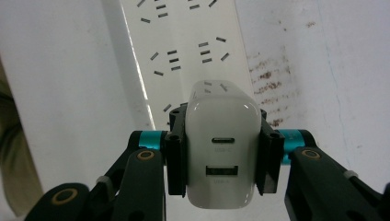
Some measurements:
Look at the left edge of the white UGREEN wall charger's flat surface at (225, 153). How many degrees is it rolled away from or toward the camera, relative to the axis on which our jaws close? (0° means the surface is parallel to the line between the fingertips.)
1 degree away.
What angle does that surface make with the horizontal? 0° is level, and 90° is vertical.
9 degrees.
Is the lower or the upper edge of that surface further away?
Lower.
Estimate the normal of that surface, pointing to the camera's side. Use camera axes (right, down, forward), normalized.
x=-0.01, y=0.25, z=-0.97
